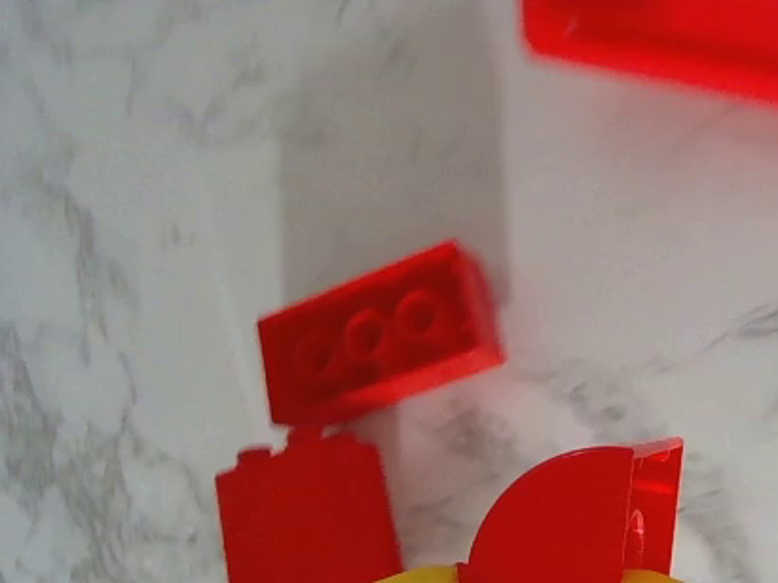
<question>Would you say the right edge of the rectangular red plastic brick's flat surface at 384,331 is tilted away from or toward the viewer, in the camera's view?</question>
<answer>toward the viewer</answer>
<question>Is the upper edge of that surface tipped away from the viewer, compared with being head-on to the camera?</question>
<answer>yes</answer>
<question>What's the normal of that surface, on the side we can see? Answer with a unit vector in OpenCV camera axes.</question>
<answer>[-0.51, -0.24, -0.83]</answer>
